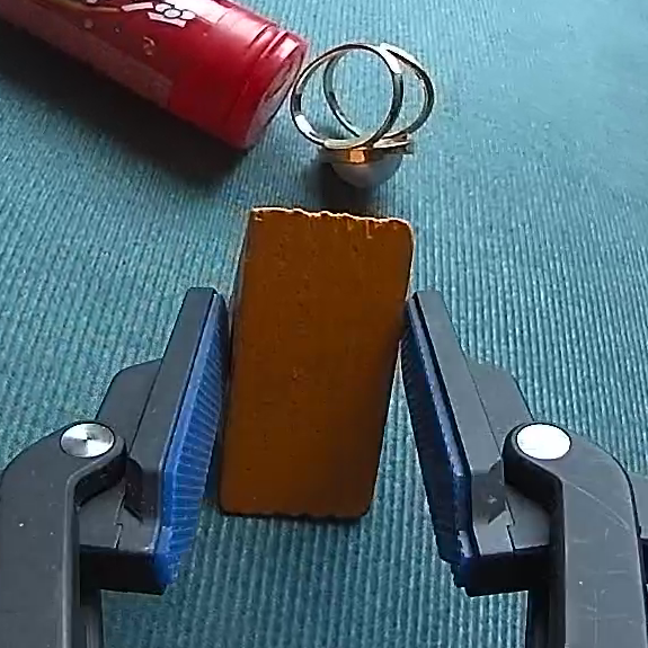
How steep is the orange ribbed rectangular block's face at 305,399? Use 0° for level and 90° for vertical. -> 51 degrees
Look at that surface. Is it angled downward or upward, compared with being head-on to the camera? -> Down
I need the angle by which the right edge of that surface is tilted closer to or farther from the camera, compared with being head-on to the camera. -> Farther by 7 degrees
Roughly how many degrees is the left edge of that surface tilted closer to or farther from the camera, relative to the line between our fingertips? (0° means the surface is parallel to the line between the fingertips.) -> Closer by 6 degrees
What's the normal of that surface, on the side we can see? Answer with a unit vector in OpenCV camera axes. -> (0.14, 0.38, -0.92)
